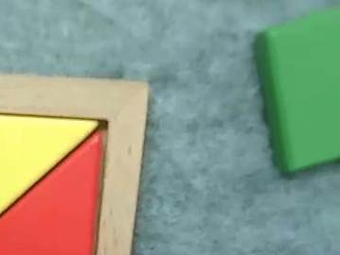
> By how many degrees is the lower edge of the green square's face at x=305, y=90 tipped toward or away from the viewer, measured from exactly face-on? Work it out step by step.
Normal (right, down, forward): [0.17, 0.07, -0.98]
Result: away by 1°
